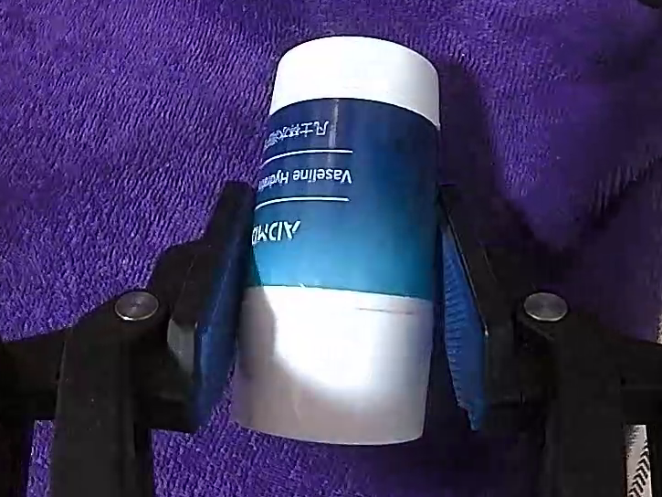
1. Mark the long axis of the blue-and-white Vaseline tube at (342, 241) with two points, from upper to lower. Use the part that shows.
(360, 37) and (323, 442)
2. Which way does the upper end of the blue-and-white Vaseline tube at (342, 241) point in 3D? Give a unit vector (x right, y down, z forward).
[0.09, -0.99, 0.14]
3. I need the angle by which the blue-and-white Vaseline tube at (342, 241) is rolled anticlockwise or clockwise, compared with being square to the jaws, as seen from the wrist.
7 degrees clockwise
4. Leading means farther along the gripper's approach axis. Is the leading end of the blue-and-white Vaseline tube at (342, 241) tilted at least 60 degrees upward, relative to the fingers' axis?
no
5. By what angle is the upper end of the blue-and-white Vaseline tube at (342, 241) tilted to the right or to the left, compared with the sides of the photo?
5 degrees right
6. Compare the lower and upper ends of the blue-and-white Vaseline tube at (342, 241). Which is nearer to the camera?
lower
